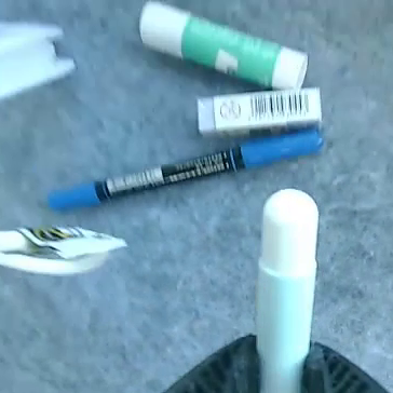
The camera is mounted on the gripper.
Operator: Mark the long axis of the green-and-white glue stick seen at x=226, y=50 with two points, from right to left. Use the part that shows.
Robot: x=304, y=77 and x=140, y=21
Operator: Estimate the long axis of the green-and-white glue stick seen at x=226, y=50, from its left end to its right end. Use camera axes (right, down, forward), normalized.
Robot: (0.91, 0.31, -0.26)
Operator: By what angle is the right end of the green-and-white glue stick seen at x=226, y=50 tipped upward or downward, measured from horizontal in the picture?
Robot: 19 degrees downward
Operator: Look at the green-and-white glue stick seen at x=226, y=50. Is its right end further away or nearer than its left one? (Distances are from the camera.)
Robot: nearer
